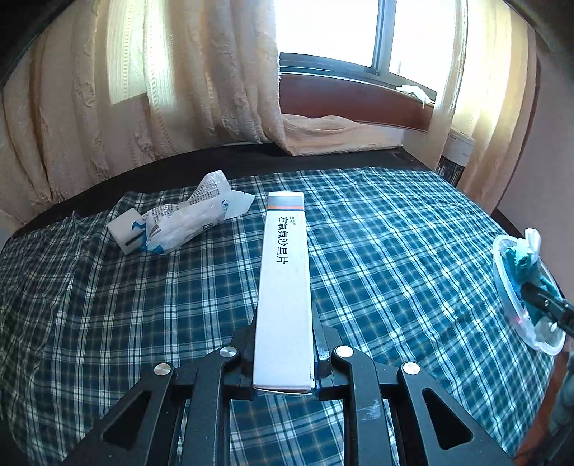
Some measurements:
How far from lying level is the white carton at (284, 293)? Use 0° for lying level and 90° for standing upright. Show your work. Ends: lower (284, 394); upper (284, 191)
Axis, upper to lower (right, down, forward): x=0.00, y=0.73, z=-0.69
Up: x=0.05, y=-0.73, z=-0.68
Result: 4 degrees
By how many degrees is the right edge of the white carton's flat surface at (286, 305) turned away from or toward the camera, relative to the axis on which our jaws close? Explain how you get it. Normal (right, down, forward): x=0.00, y=-0.68, z=-0.73
Line between the fingertips: x=1.00, y=0.01, z=0.01
Result: toward by 1 degree
